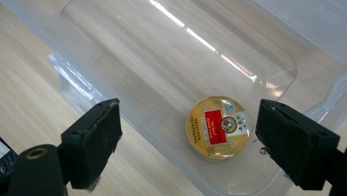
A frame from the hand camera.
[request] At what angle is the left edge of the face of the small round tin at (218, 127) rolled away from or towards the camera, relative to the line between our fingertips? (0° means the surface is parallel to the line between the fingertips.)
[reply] away from the camera by 4 degrees
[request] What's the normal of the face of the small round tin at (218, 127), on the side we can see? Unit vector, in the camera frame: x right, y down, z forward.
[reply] [-0.07, -0.12, -0.99]
